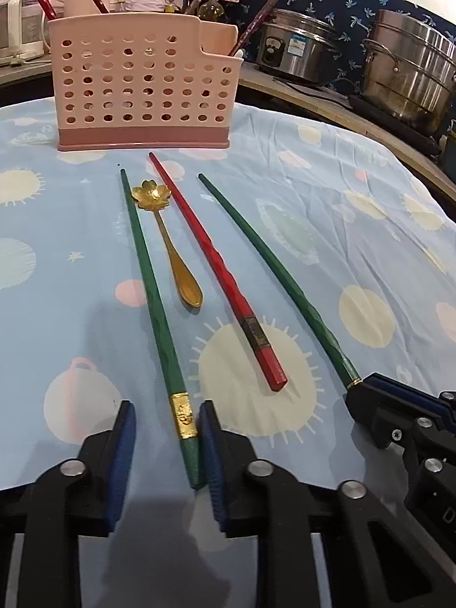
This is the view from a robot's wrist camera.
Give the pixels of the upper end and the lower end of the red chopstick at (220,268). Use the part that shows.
(149,152) and (281,389)
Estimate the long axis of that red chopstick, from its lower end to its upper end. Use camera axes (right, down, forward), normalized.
(-0.38, -0.75, 0.53)
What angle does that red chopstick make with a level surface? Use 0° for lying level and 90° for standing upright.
1 deg
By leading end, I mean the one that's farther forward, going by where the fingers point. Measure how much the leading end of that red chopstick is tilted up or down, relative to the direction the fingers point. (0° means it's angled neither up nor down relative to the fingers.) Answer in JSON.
{"direction": "up", "degrees": 40}
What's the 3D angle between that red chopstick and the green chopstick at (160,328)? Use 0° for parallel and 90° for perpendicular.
4 deg
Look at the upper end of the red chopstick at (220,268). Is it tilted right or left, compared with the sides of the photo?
Left
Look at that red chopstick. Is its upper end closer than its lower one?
No
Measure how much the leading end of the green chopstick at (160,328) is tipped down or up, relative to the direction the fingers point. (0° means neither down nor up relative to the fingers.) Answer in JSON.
{"direction": "up", "degrees": 40}
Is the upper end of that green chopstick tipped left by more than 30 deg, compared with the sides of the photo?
No
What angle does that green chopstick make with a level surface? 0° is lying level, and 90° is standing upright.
1 deg
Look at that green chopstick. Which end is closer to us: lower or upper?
Lower
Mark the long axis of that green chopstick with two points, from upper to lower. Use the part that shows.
(122,169) and (200,488)
